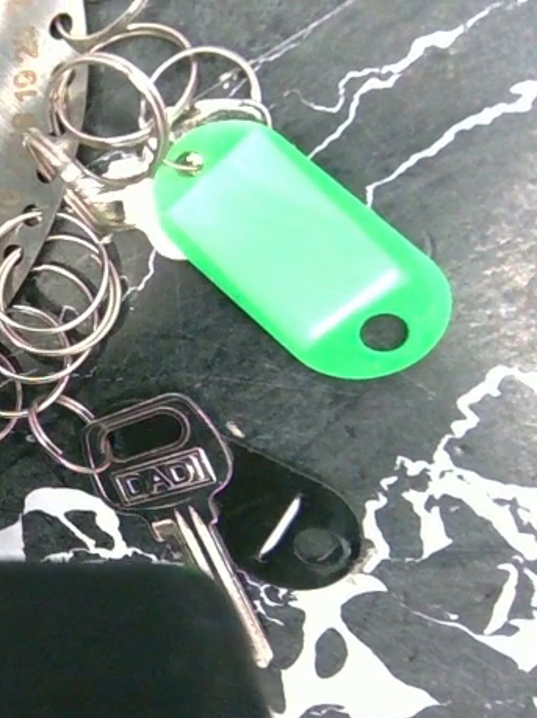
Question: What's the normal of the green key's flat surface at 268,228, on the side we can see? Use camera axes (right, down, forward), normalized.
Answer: [-0.08, 0.20, -0.98]

